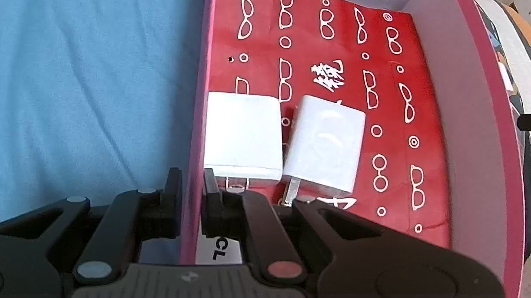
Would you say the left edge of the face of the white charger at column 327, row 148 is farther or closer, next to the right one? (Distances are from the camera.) Closer.
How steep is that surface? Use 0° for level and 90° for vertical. 8 degrees.
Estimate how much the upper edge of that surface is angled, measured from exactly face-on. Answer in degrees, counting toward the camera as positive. -15
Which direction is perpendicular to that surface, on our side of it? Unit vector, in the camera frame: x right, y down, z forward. (0.21, -0.23, -0.95)
